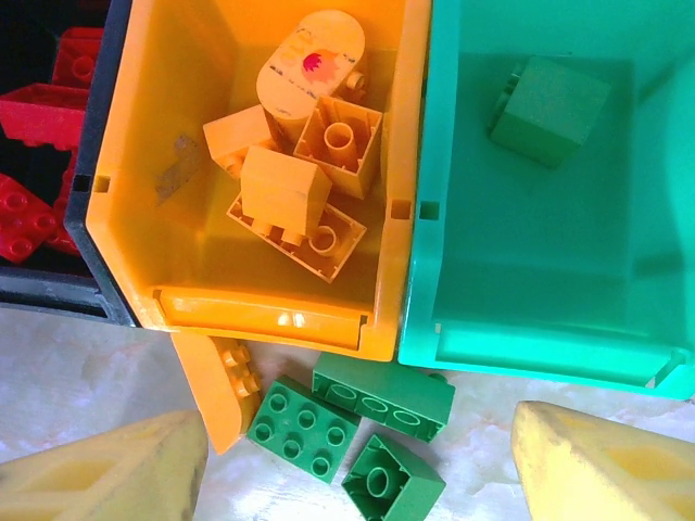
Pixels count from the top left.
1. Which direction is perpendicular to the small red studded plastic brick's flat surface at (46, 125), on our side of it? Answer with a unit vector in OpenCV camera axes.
[-0.14, 0.58, -0.80]
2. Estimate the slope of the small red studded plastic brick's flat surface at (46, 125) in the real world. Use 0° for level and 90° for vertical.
40 deg
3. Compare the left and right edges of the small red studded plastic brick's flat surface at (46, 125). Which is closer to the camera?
right
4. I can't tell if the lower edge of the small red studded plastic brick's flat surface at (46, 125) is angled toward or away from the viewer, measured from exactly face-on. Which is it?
away
